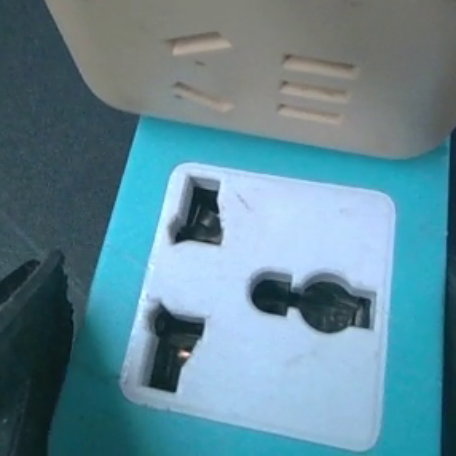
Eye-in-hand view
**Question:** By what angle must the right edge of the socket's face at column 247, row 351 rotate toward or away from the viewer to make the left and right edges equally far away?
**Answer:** turn it away from the viewer by 3°

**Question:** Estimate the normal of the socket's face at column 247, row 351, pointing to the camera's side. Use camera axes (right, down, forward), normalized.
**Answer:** x=-0.08, y=-0.29, z=-0.95

